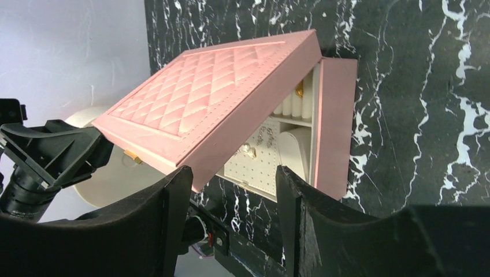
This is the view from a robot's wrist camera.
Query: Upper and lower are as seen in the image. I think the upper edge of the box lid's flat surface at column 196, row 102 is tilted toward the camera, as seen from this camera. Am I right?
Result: No
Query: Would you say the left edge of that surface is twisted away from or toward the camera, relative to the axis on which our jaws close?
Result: Away
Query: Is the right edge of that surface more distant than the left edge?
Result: No
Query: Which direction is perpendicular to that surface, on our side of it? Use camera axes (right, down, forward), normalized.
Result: (-0.41, -0.71, -0.57)
